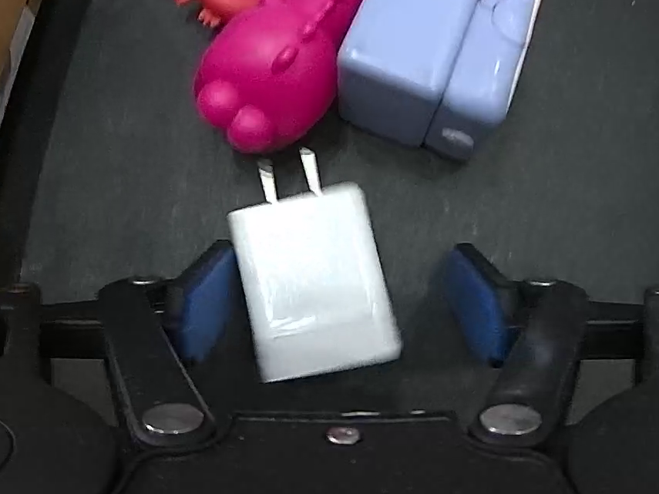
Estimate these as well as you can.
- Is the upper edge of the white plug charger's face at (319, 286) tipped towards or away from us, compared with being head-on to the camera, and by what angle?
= away by 5 deg
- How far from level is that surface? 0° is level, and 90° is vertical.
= 3 deg
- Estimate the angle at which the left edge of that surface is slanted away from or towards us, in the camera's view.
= away by 1 deg
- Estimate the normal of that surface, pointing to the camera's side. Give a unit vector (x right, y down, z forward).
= (0.01, -0.15, -0.99)
